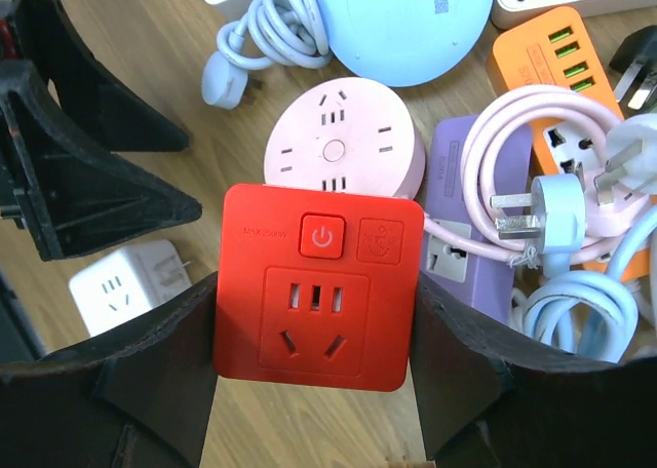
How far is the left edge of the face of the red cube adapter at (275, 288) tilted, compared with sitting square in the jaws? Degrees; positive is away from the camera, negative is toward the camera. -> 0
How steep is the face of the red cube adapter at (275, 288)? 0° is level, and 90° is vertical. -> 14 degrees
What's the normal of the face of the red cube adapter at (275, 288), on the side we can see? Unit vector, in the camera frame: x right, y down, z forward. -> (-0.01, 0.06, -1.00)
